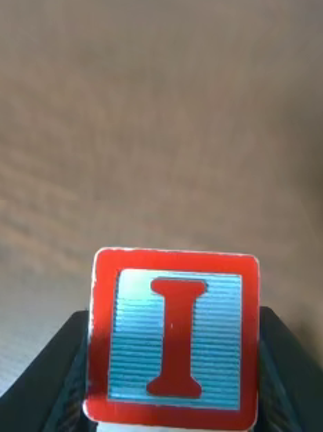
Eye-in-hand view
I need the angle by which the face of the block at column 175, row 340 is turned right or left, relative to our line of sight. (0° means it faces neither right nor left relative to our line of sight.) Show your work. Normal (right, down, forward): (-0.09, -0.09, -0.99)
Result: 3° left
